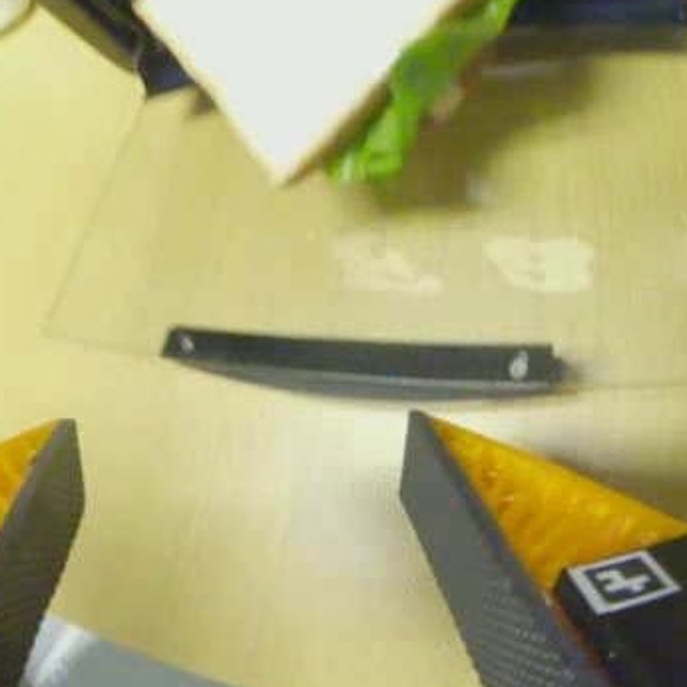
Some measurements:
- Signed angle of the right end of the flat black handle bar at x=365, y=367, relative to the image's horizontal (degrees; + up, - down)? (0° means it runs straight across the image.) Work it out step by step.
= Ends: right x=568, y=375; left x=162, y=347
Result: -4
